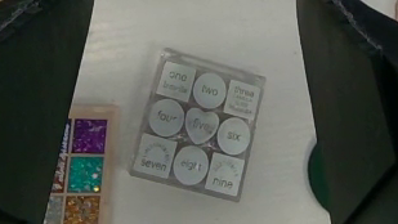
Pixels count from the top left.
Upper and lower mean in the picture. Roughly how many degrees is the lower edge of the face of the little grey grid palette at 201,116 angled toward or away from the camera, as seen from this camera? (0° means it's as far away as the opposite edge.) Away by 4°
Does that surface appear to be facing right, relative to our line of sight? Yes
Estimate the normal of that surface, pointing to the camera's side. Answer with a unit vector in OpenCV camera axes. (0.23, 0.06, -0.97)
